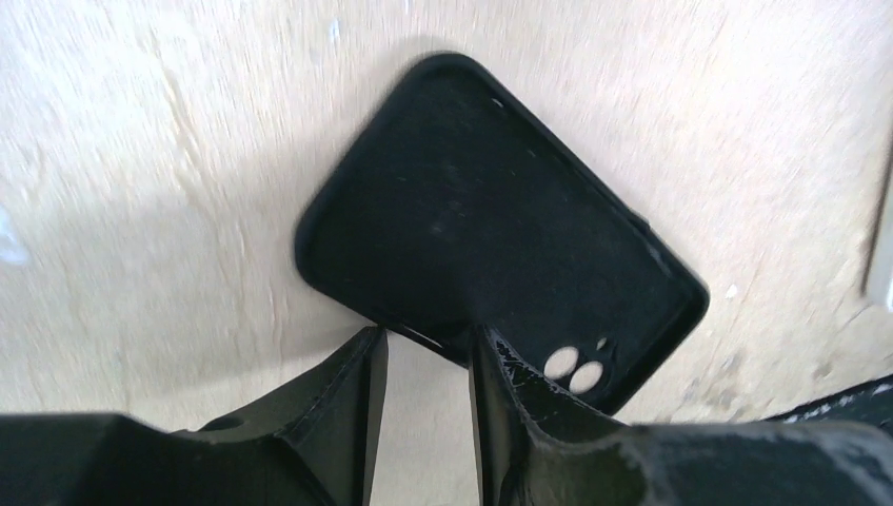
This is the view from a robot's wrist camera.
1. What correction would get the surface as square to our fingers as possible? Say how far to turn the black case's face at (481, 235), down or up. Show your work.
Normal (right, down, forward): [0.26, 0.43, -0.87]
Fingers: [0.01, -0.73, 0.68]
Result: Turn it down by 21°
